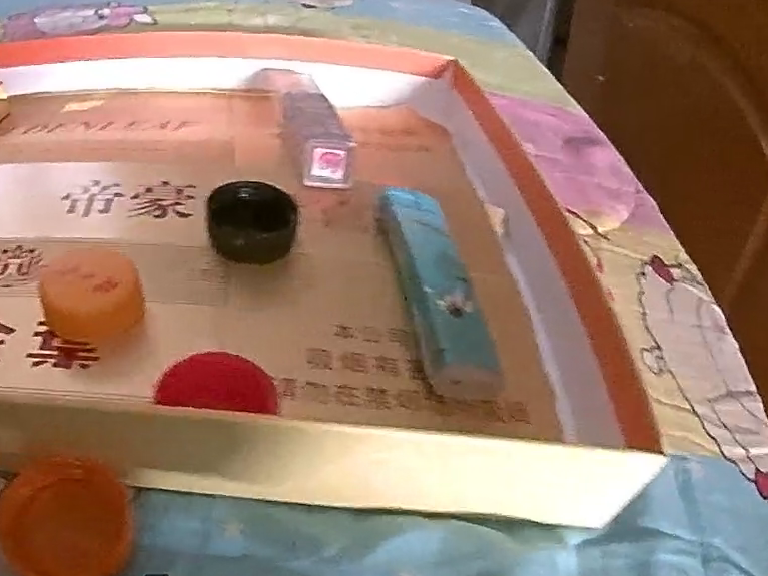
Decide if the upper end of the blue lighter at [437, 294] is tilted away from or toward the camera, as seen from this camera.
away

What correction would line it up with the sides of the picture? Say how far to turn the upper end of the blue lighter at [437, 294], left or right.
turn it right by 17°

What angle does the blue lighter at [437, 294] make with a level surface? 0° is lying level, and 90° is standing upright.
2°

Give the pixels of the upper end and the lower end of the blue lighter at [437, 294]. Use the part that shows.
[398, 186] and [467, 406]

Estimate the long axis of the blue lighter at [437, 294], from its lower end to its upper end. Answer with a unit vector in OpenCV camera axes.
[-0.17, -0.69, 0.70]

